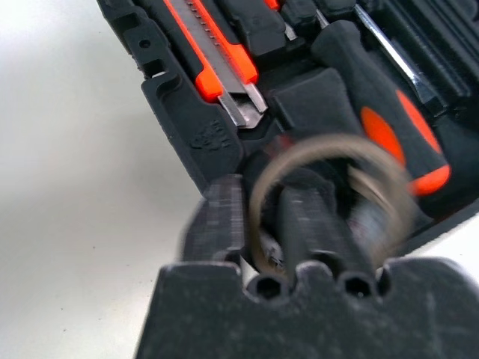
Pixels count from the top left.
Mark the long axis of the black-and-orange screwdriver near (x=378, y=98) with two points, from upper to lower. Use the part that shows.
(x=314, y=13) and (x=443, y=187)
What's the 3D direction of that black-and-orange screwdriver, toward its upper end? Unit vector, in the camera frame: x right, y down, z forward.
x=-0.45, y=-0.85, z=0.27
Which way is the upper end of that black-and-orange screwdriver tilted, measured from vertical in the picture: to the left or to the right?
To the left
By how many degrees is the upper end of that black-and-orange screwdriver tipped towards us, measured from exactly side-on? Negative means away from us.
-16
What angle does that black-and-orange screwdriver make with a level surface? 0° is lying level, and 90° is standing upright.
2°
